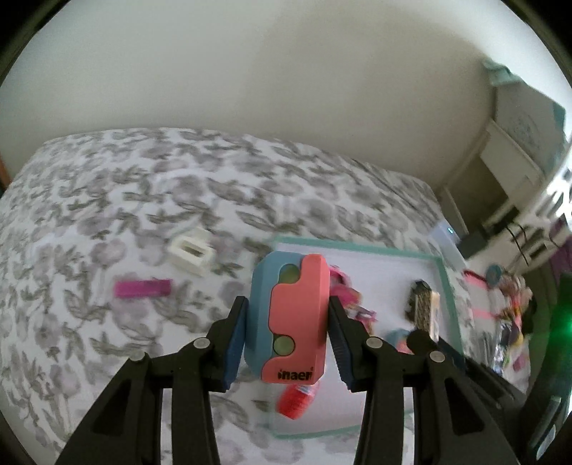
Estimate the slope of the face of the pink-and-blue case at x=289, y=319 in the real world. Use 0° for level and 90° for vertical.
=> 15 degrees
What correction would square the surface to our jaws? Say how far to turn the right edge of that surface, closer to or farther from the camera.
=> turn it 2 degrees farther from the camera
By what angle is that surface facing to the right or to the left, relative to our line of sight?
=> 0 degrees
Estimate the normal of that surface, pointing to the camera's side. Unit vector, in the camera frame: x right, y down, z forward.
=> (-0.01, -0.44, -0.90)
